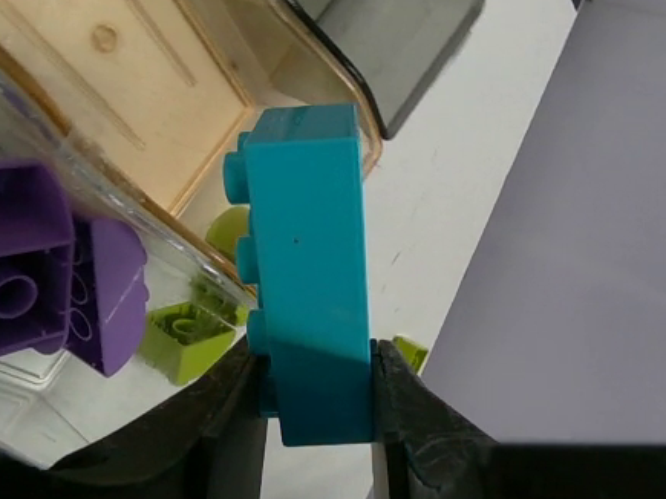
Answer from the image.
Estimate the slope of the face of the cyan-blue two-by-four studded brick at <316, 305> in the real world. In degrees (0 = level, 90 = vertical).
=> 51°.
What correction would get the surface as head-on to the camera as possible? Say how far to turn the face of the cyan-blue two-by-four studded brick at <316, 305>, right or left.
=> 0°.
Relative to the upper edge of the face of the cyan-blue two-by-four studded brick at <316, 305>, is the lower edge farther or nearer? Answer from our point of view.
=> Farther.
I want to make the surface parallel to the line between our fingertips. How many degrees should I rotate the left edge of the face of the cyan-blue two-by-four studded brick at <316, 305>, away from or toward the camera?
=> Turn it away from the camera by 2°.
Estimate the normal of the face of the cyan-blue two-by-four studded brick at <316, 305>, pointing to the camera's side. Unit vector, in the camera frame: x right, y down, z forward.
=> (0.02, 0.39, -0.92)
